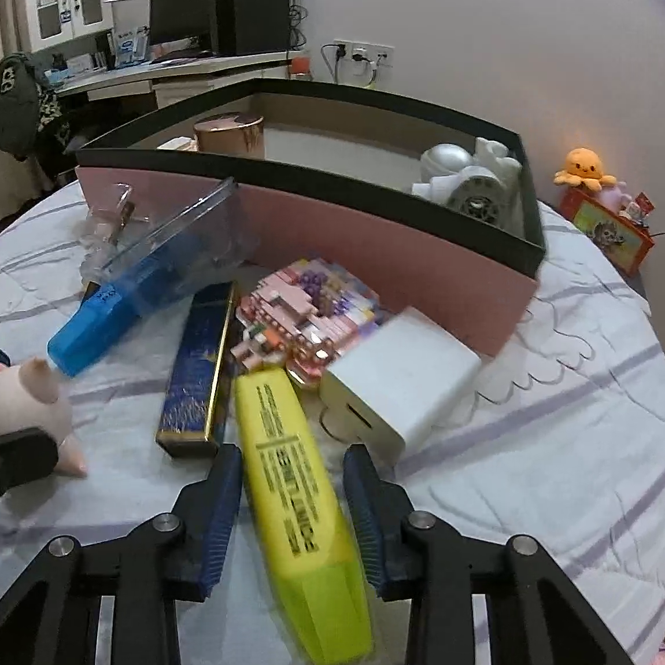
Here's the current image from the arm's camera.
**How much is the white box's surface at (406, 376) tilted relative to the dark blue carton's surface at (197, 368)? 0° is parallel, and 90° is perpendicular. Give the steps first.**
Normal (right, down, forward): [0.08, -0.67, -0.74]
Other normal: [-0.02, -0.67, -0.75]
Result: 6 degrees

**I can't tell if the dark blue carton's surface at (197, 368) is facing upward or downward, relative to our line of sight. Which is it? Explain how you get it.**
Normal (right, down, forward): [-0.02, -0.67, -0.75]
Result: Upward

